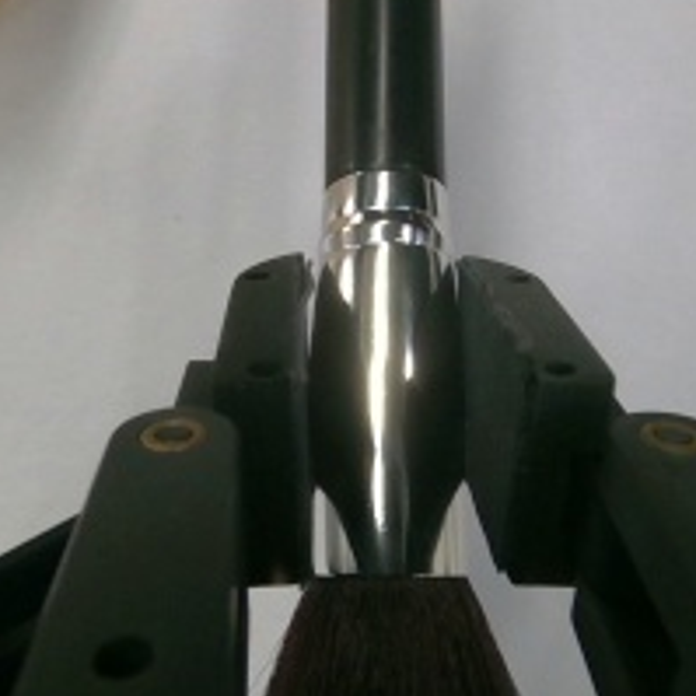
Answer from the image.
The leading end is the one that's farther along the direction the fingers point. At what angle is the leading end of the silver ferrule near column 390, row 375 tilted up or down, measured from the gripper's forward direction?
up by 58 deg
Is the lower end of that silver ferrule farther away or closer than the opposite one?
closer
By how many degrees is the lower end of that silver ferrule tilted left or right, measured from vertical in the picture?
left by 1 deg
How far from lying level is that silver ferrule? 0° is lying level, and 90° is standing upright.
4 deg
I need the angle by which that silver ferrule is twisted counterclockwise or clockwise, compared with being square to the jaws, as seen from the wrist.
clockwise by 2 deg
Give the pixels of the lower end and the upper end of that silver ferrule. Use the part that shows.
column 388, row 575 and column 392, row 173
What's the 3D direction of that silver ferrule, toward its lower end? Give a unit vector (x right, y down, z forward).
(-0.02, 0.95, -0.31)
